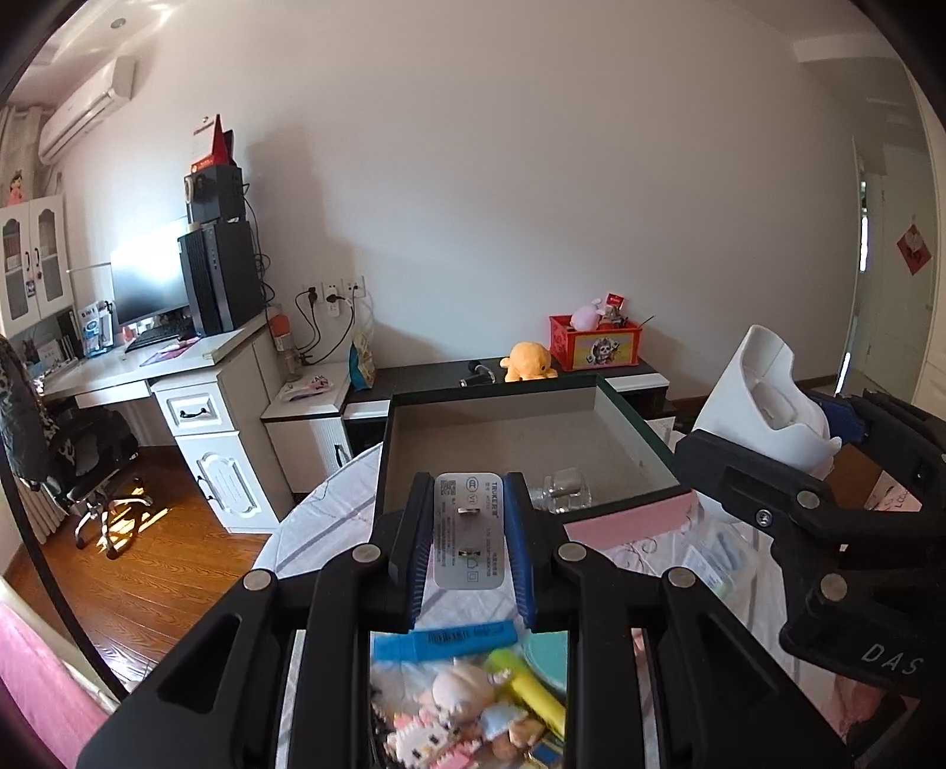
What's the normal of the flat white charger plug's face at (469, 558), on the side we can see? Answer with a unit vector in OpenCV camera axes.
(-0.06, 0.02, -1.00)
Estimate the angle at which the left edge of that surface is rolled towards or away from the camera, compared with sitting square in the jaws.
Away by 5 degrees
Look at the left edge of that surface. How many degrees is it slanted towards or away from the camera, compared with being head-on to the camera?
Away by 4 degrees
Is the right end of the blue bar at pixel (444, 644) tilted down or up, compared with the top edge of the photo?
Up
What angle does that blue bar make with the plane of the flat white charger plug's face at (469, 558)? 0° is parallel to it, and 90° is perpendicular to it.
15 degrees
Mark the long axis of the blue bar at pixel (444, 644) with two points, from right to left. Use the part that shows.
(518, 630) and (370, 651)
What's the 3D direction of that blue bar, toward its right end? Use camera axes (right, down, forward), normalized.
(0.98, -0.09, 0.20)
